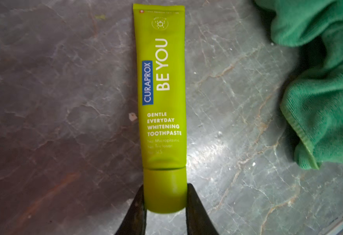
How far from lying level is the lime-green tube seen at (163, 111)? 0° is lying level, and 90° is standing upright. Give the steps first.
Ends: lower (168, 213); upper (159, 3)
Axis, upper to lower (right, down, forward): [0.06, 0.97, -0.22]
Up: [0.24, 0.02, -0.97]
Result: 14 degrees
